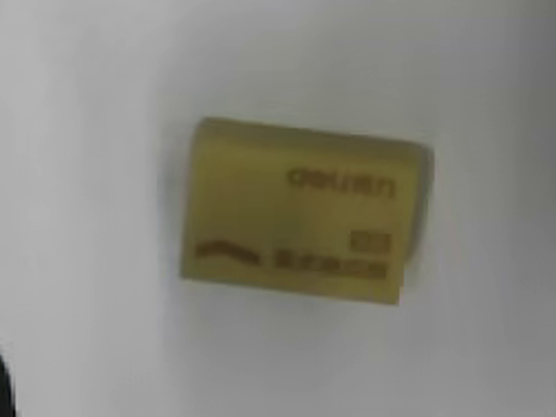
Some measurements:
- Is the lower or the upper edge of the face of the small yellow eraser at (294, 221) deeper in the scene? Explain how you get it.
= Normal (right, down, forward): x=-0.12, y=0.34, z=-0.93
Result: the lower edge
